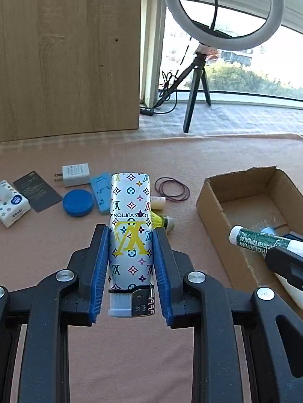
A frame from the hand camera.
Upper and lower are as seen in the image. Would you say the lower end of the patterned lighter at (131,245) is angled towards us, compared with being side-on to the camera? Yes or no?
yes
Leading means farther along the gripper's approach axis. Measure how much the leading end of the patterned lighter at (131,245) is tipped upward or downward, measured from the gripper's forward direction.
47° up
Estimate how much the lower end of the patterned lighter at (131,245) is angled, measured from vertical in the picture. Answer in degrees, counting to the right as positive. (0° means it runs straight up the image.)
0
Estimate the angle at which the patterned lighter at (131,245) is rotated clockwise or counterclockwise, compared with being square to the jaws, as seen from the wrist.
0°
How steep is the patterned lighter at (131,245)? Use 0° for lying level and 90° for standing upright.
19°
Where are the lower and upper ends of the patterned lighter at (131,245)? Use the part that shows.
(131,316) and (131,172)
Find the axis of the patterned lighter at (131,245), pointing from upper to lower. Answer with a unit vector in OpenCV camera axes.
[0.04, 0.94, -0.35]
